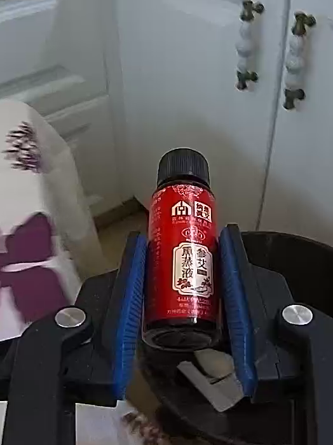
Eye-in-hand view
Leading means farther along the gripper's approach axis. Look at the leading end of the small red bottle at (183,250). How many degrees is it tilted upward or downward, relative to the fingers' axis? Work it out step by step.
Ends: upper (185,149); lower (181,350)
Axis, lower to upper (right, down, forward): [0.05, -0.83, 0.55]
Fingers: [0.03, -0.45, 0.89]
Result: 30° upward.
